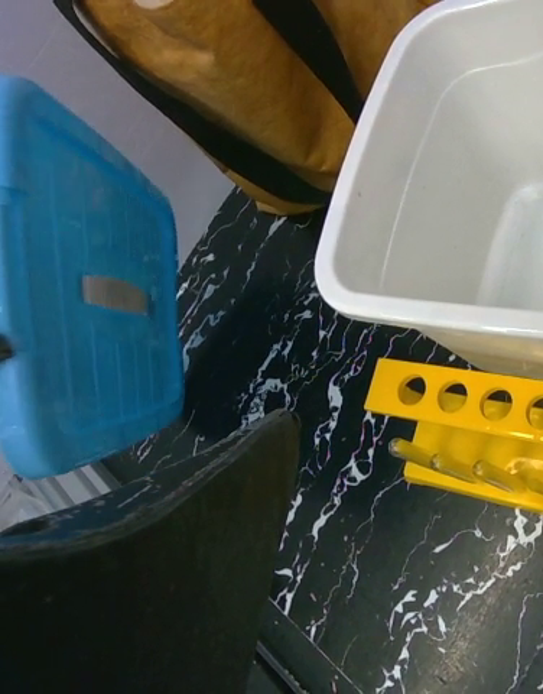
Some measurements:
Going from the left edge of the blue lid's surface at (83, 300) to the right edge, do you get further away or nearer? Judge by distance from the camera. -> further away
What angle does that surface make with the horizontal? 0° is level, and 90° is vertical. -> 65°
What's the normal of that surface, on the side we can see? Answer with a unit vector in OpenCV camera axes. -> [0.95, -0.07, -0.29]
